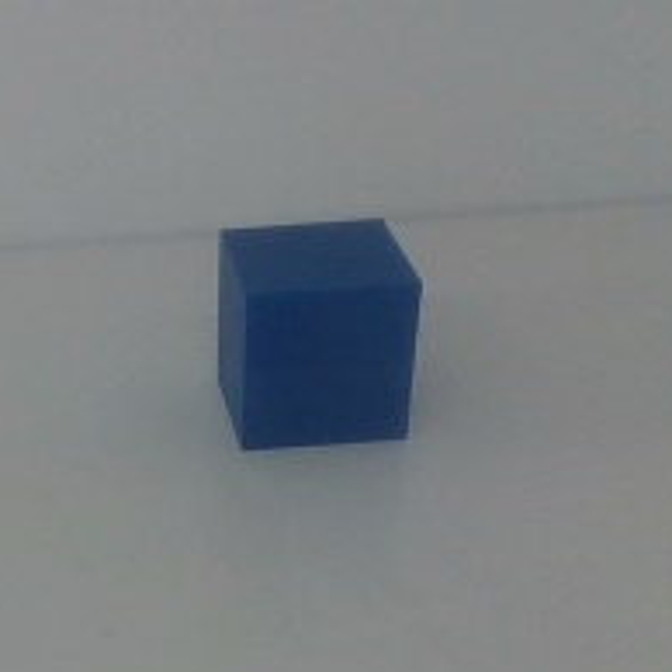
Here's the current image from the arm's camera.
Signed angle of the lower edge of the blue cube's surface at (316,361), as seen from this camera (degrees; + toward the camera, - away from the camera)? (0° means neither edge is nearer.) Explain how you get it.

Normal (right, down, forward): [0.20, 0.55, -0.81]
Result: -35

